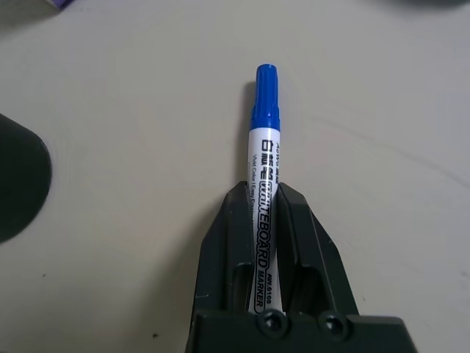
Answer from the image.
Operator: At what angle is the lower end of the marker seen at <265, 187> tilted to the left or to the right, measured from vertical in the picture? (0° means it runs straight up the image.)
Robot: 0 degrees
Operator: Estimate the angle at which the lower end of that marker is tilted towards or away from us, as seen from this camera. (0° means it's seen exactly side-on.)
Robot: towards by 11 degrees
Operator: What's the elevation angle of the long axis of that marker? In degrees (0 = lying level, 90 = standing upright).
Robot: 1 degree
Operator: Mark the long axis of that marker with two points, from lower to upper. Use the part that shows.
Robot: <265, 313> and <265, 64>
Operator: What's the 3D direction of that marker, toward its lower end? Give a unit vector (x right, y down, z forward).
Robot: [-0.02, 0.98, -0.20]
